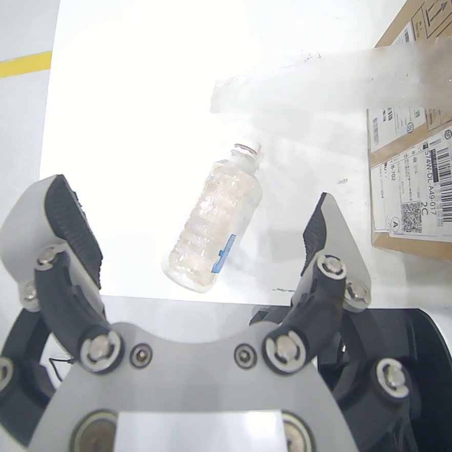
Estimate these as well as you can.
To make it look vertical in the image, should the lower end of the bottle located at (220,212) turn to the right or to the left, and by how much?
Turn it 27° to the right
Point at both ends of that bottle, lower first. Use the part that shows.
(183,286) and (256,141)
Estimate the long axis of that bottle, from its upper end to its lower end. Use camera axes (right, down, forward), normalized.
(-0.45, 0.89, 0.03)
